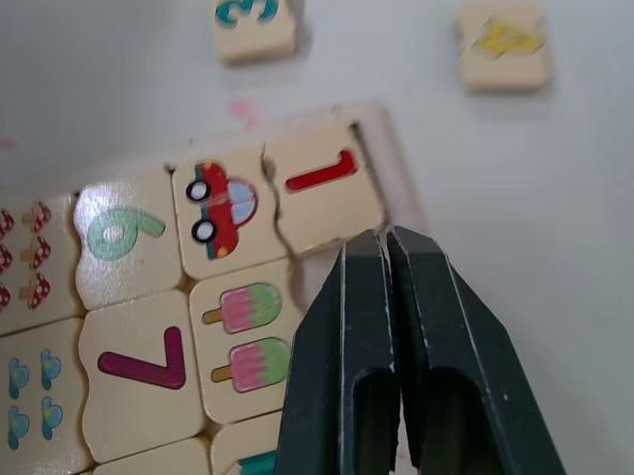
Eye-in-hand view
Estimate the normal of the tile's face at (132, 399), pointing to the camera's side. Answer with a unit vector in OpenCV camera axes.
[-0.12, -0.30, -0.95]
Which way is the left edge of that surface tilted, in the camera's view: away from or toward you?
away
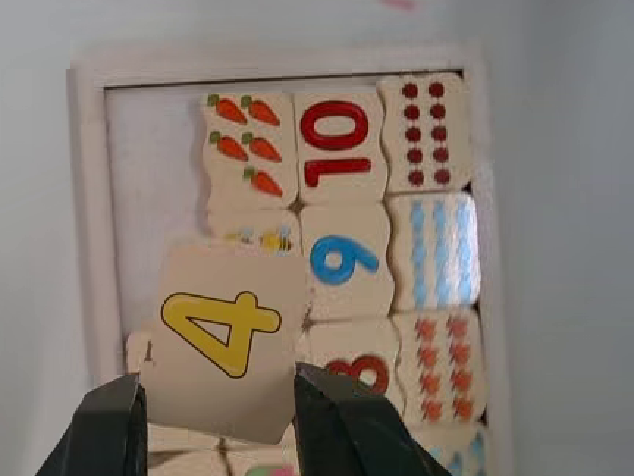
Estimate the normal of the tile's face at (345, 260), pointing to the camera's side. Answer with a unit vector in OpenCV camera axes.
[0.31, -0.14, -0.94]
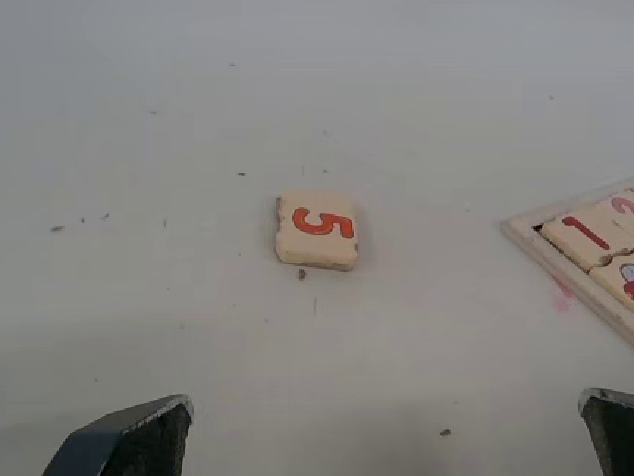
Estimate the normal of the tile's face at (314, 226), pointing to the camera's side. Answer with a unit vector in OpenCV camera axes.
[0.17, -0.77, -0.62]
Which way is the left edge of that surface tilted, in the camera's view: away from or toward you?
toward
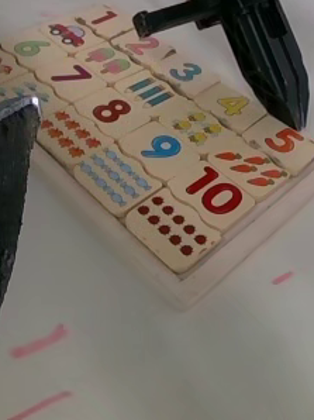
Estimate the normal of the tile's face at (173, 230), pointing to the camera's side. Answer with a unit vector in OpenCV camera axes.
[0.07, -0.59, -0.80]
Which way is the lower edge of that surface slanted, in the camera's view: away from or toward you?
toward
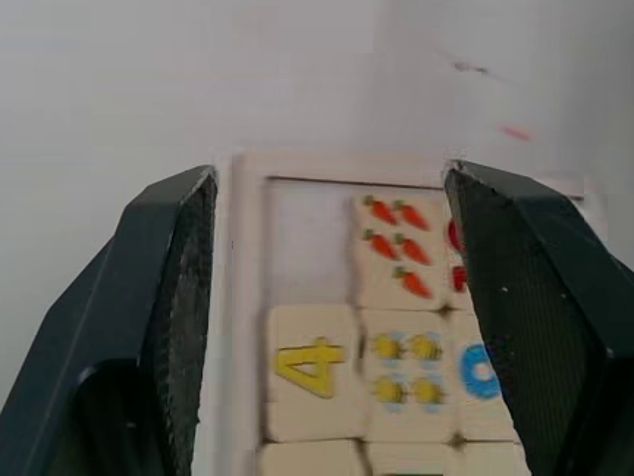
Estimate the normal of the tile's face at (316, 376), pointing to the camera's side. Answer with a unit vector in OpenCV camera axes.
[0.21, -0.22, -0.95]
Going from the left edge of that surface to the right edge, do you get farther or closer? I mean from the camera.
farther
